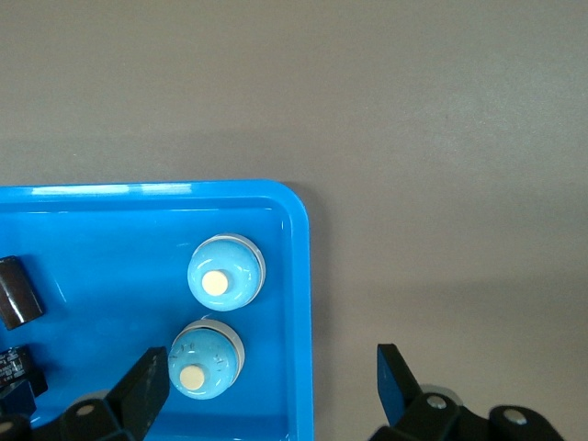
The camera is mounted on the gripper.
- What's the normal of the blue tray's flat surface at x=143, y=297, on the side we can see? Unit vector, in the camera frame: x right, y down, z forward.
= (-0.10, 0.11, -0.99)
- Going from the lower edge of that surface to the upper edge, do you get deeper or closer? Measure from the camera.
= Closer.
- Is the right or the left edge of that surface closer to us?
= Right.
